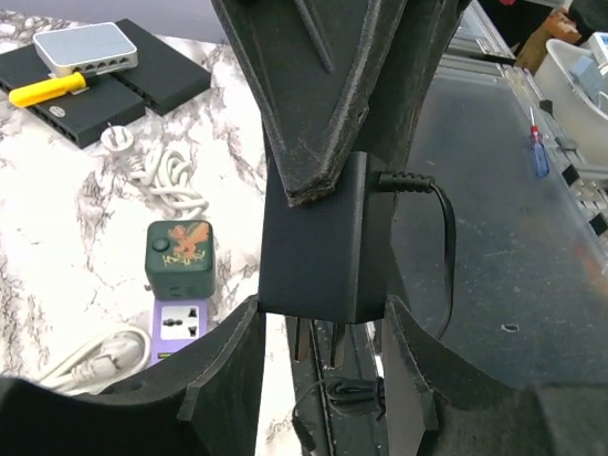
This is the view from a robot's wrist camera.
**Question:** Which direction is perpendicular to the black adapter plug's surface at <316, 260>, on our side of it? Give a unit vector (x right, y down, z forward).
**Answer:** x=-0.42, y=-0.20, z=-0.89

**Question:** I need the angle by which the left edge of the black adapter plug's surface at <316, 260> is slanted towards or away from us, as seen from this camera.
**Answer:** Away from us by 23 degrees

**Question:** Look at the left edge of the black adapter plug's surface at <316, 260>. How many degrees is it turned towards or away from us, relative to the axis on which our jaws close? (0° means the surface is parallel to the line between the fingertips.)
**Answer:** Away from us by 20 degrees

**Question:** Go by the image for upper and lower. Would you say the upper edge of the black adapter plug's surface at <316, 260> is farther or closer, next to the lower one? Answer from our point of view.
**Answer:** Farther

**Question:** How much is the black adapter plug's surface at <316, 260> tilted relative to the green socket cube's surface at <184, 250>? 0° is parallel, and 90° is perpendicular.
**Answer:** 39 degrees

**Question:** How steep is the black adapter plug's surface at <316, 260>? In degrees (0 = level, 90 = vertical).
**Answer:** 44 degrees

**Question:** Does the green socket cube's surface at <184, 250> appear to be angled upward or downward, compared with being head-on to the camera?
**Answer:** Upward

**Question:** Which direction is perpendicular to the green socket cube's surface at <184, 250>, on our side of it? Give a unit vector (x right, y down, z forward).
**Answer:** x=0.14, y=-0.54, z=-0.83

